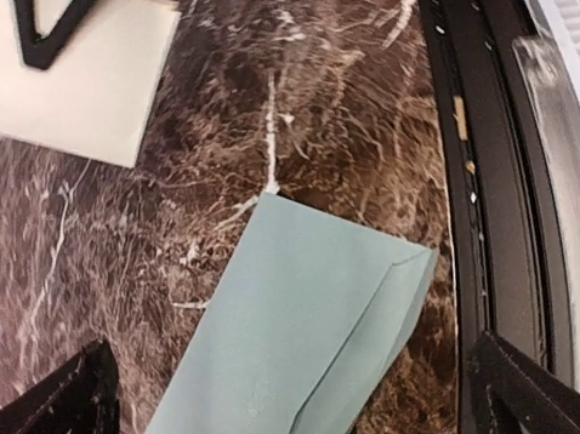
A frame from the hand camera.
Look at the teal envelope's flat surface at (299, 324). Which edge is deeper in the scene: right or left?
left

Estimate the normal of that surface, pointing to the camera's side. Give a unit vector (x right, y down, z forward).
(-0.38, -0.30, -0.87)

